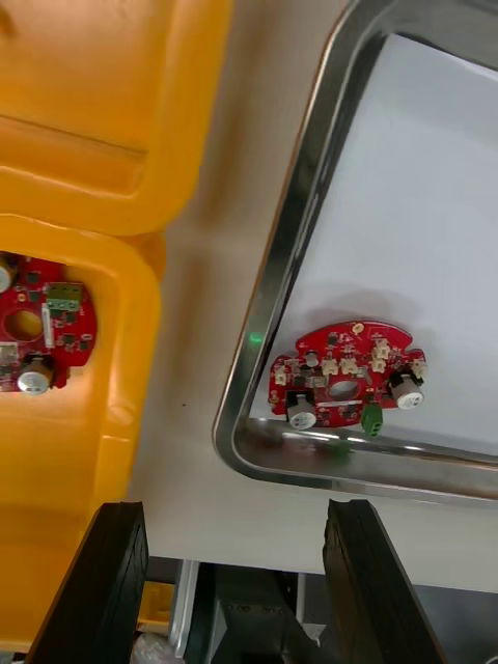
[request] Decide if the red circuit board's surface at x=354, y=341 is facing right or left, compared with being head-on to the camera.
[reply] right
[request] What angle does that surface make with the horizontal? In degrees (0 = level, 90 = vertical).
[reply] 10°
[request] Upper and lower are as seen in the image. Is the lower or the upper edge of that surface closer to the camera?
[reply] upper
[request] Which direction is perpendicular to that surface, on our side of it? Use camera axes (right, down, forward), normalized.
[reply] x=0.08, y=0.65, z=-0.76
